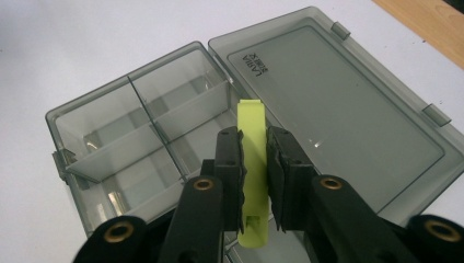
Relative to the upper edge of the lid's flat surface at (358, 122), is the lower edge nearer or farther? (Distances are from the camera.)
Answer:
nearer
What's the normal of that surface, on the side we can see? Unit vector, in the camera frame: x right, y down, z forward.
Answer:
[-0.03, -0.39, -0.92]
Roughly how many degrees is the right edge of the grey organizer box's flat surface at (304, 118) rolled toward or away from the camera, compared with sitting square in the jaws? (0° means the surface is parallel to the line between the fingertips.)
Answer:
2° toward the camera
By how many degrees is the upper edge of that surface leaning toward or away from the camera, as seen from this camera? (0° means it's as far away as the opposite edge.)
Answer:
27° away from the camera
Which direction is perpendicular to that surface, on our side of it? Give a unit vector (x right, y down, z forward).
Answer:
[-0.03, -0.39, -0.92]
